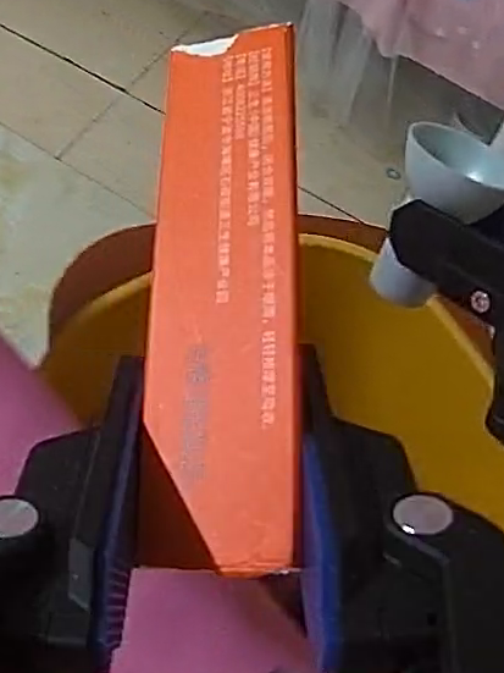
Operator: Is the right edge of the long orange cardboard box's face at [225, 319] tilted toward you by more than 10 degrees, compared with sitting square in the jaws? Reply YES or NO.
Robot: YES
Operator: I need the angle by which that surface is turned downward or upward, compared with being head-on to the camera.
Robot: 21 degrees up
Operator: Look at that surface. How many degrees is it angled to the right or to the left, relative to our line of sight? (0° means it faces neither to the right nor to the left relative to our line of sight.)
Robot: 22 degrees left
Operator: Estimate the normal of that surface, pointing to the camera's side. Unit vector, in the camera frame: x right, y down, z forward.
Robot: [-0.32, -0.31, -0.89]
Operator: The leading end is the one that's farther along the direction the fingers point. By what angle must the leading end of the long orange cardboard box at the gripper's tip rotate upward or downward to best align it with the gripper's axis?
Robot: Turn it 44 degrees down
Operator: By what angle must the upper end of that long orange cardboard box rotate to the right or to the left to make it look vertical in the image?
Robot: Turn it 2 degrees left
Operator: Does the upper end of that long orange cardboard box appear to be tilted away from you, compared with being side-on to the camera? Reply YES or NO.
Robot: YES
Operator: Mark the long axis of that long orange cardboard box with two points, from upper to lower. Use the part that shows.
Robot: [233, 24] and [215, 574]
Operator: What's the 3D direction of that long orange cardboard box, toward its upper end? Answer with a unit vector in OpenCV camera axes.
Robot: [0.01, -0.94, 0.33]
